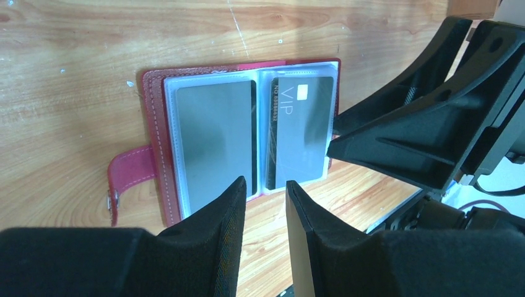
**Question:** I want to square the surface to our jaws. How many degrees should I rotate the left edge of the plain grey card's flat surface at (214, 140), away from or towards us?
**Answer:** Turn it 37° away from us.

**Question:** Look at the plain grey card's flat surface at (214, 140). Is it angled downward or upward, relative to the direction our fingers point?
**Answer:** Upward.

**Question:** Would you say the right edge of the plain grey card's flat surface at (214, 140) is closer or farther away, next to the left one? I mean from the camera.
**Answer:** Farther away.

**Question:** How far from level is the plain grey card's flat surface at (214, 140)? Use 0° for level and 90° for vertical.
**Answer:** 1°.

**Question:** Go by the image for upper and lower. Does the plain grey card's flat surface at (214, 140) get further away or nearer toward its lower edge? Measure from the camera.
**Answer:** Further away.

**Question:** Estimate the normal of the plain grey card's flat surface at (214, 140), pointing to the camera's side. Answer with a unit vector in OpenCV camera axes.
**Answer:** [0.58, 0.30, -0.76]

